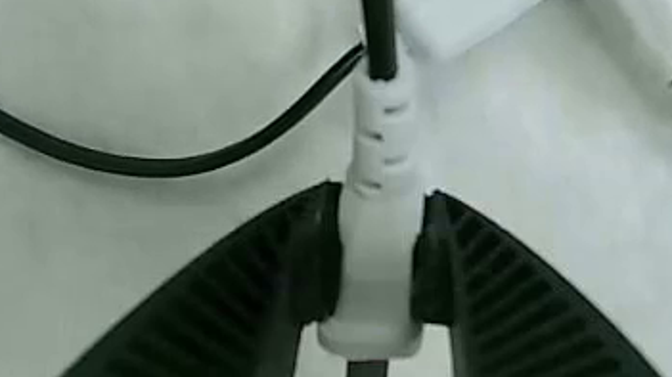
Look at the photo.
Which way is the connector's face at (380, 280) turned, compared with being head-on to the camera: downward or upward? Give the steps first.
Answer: Normal (right, down, forward): x=-0.07, y=0.34, z=-0.94
Result: Down.
